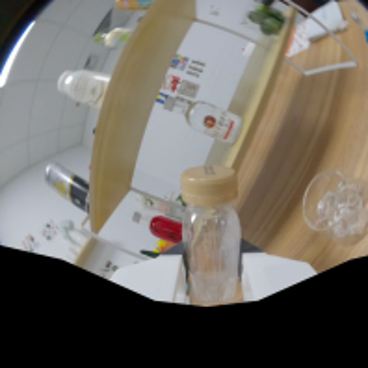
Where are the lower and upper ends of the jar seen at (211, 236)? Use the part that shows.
(216, 304) and (206, 166)
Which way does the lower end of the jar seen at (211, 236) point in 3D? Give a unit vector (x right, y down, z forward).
x=0.10, y=0.96, z=0.26
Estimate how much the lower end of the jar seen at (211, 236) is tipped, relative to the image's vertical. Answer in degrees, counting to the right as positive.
4
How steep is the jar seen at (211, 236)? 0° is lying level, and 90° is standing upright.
26°
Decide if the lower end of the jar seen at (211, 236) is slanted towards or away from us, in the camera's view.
away from us
